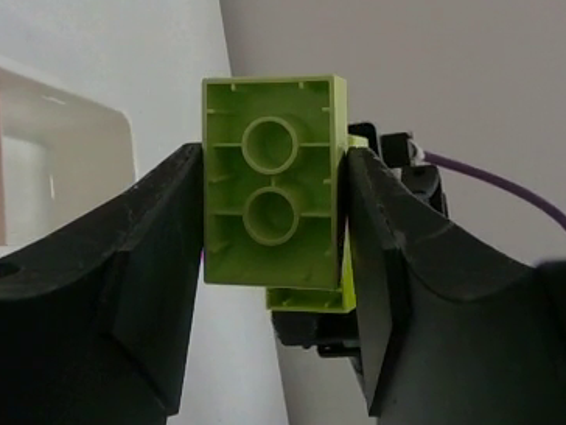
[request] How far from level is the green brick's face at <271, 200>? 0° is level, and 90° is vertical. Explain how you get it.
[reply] Normal (right, down, forward): [-0.19, -0.03, -0.98]
Up: [0.95, -0.20, -0.24]
Result: 86°
